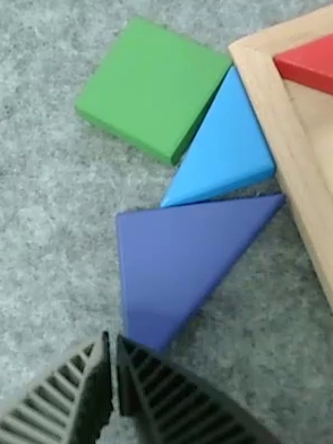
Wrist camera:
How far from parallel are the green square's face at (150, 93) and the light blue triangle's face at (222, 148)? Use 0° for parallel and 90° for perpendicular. 1 degree.
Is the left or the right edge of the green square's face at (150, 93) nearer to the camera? Right.
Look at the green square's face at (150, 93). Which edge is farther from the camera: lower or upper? Upper.
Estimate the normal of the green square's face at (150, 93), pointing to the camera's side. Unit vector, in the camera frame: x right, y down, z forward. x=-0.11, y=-0.31, z=-0.94
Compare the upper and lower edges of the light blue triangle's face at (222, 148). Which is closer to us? Lower.
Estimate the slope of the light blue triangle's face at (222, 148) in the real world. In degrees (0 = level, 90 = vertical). 0 degrees.
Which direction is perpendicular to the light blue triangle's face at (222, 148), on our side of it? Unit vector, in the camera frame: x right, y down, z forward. x=-0.13, y=-0.31, z=-0.94
